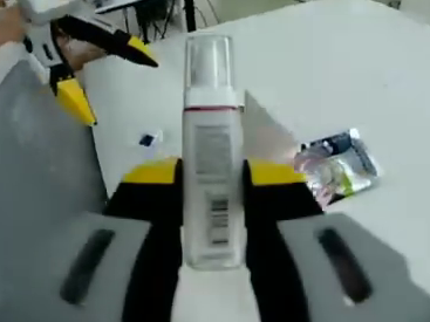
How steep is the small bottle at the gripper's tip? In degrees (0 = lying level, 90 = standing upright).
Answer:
33 deg.
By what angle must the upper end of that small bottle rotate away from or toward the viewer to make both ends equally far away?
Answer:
Turn it toward the viewer by 5 deg.
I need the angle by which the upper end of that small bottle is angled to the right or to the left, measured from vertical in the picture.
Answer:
Left by 3 deg.
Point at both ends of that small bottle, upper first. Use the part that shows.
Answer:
(x=207, y=35) and (x=218, y=268)
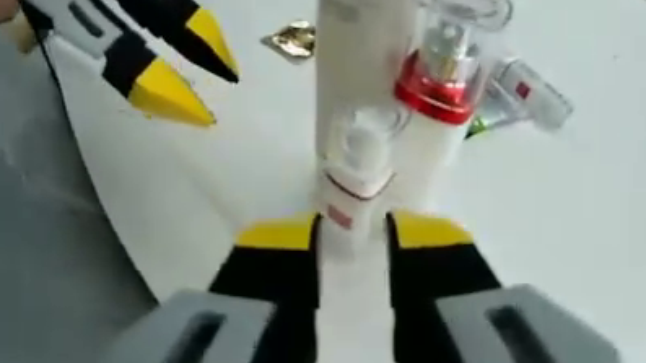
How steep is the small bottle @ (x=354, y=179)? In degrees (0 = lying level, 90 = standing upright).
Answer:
82 deg.
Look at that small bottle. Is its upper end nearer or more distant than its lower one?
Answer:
Nearer.
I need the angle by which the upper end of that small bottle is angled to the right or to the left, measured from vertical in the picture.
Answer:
Right by 8 deg.
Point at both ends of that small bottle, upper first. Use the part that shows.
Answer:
(x=365, y=102) and (x=343, y=255)
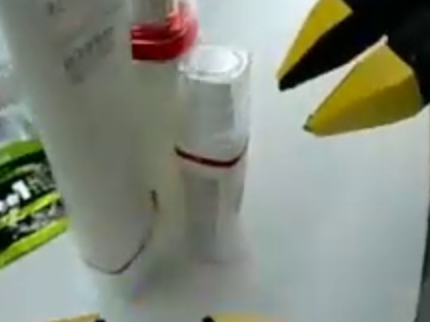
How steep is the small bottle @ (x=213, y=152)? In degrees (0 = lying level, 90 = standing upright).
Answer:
86 deg.
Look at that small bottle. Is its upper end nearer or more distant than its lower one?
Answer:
Nearer.
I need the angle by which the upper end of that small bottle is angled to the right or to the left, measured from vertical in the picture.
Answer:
Right by 1 deg.
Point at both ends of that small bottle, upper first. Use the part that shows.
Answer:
(x=214, y=44) and (x=209, y=260)
